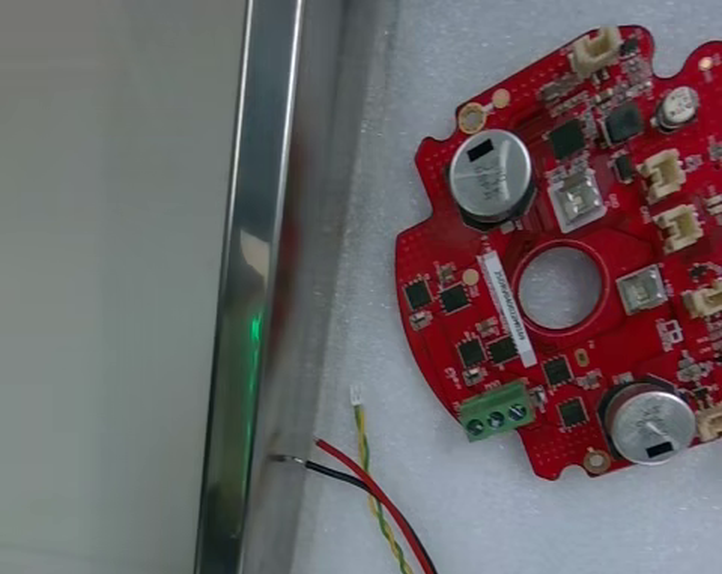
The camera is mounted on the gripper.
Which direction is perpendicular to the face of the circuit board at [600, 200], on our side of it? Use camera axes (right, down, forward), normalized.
(-0.27, 0.01, -0.96)
